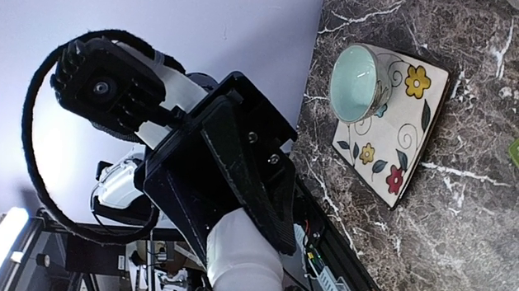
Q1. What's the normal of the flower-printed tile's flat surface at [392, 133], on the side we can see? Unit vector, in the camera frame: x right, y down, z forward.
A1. (-0.95, -0.11, -0.29)

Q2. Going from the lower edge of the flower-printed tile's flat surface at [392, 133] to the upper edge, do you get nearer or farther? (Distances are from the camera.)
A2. Farther

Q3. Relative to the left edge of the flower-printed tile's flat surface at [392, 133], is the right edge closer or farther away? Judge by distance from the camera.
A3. Closer

